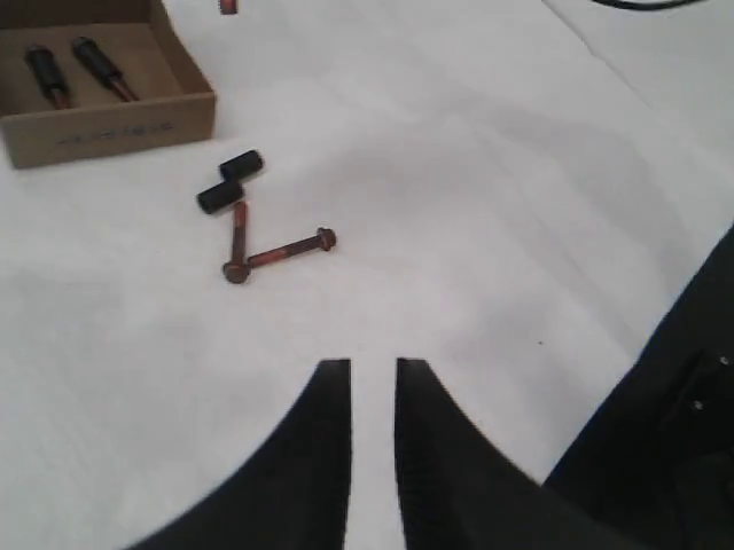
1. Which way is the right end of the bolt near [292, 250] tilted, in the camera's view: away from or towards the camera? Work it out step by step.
Ends: right [336, 236]; left [248, 264]
Axis, left to right (right, down, forward): [0.83, -0.31, 0.46]
Result: away
